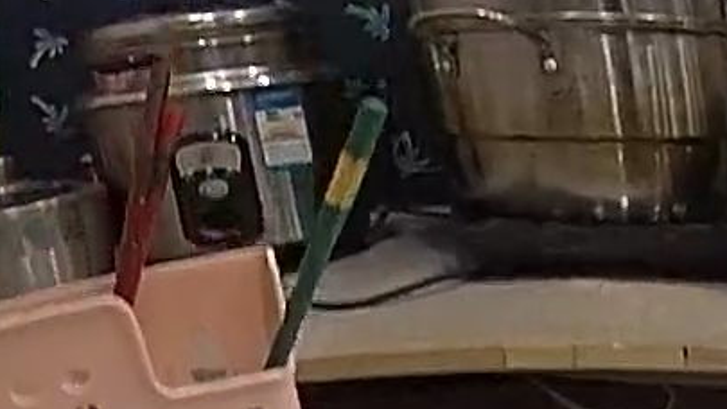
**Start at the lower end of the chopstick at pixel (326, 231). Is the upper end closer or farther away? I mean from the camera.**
closer

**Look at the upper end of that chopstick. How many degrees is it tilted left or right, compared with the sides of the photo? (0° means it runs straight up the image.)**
right by 21°

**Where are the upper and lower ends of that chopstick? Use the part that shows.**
(378, 96) and (274, 369)

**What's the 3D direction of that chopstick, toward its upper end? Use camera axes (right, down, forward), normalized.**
x=0.34, y=-0.86, z=-0.38

